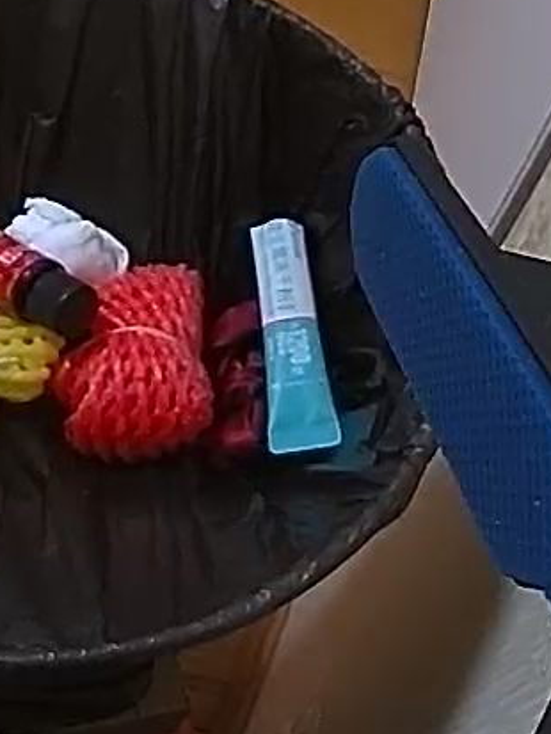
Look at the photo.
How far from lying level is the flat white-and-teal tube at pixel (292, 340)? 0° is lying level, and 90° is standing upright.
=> 1°
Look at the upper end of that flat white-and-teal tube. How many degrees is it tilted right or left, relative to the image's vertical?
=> 7° left
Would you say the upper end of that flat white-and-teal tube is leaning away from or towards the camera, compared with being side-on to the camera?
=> Away from the camera
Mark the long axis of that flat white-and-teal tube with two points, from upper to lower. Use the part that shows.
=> (275, 218) and (307, 461)
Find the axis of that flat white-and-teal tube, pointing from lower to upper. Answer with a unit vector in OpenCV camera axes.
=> x=-0.12, y=-0.88, z=0.46
